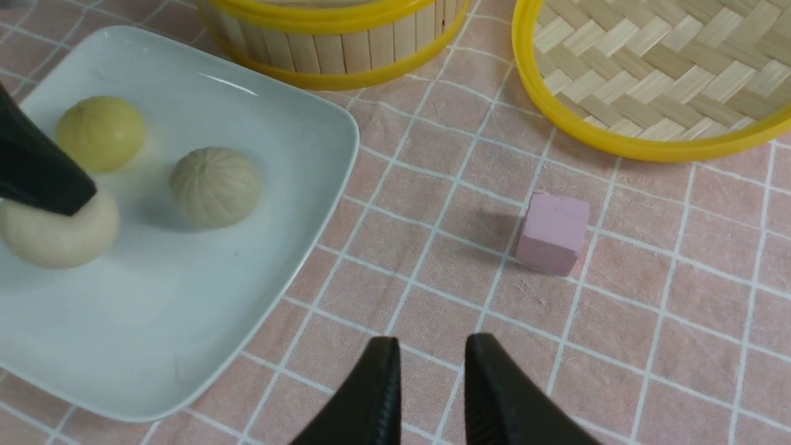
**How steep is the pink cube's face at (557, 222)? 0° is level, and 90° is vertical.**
1°

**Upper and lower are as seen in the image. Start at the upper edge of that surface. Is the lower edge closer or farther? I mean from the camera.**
closer

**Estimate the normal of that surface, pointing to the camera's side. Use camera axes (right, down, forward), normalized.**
x=0.01, y=-0.51, z=-0.86

